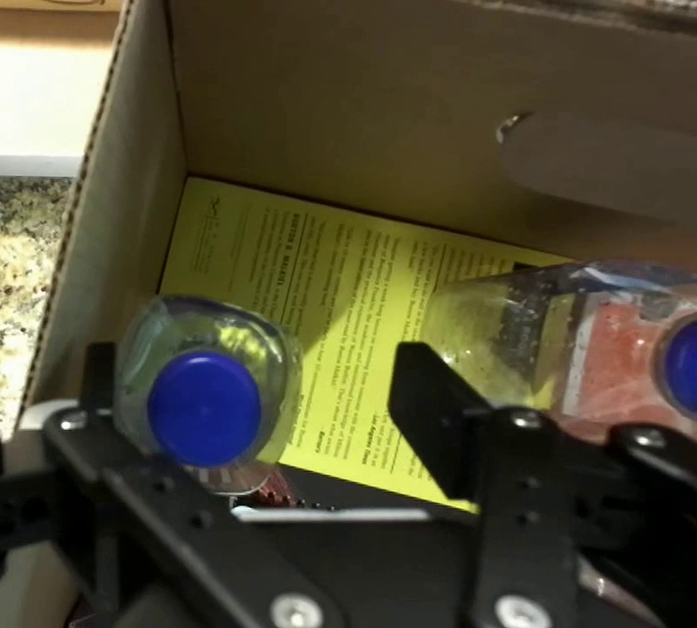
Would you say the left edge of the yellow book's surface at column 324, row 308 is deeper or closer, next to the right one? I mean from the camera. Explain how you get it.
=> Normal (right, down, forward): [0.22, -0.03, -0.98]
Result: Closer
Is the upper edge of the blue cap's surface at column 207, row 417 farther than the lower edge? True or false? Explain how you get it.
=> Normal (right, down, forward): [0.26, 0.07, -0.96]
Result: False
